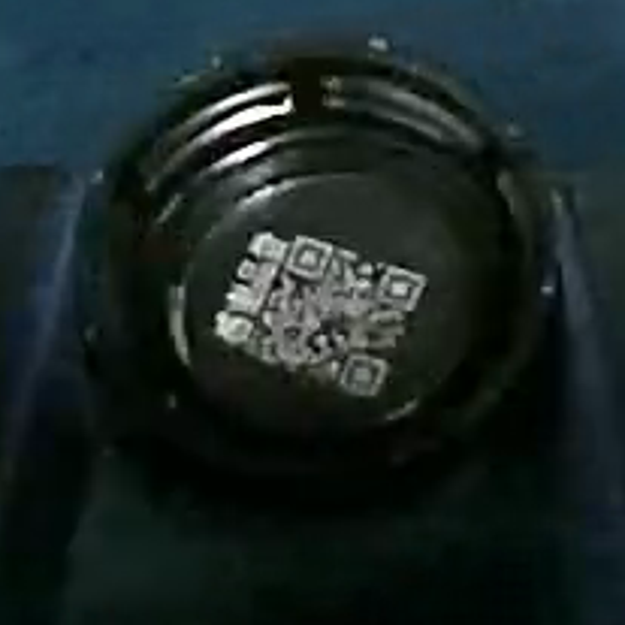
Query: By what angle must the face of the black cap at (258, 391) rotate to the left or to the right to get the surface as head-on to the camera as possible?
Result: 0 degrees
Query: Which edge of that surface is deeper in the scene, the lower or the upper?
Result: upper
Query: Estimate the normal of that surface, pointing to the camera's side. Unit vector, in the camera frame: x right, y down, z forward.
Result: x=0.02, y=-0.38, z=-0.93
